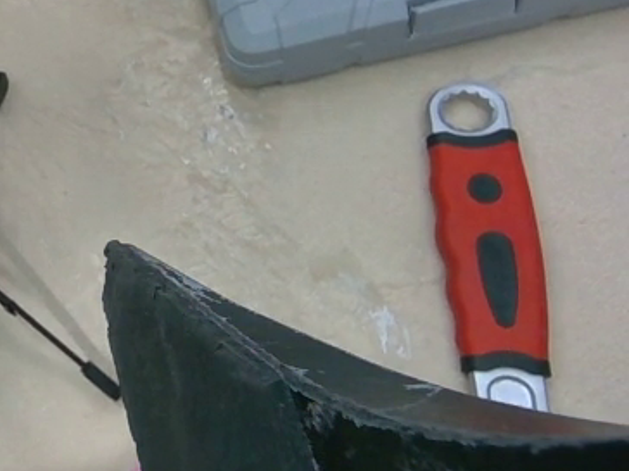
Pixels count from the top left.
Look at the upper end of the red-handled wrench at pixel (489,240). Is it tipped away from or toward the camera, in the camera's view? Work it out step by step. Ends: upper (467,82); lower (513,407)
Axis, lower to upper (right, down, forward): x=-0.03, y=-0.95, z=0.30
Result: away from the camera
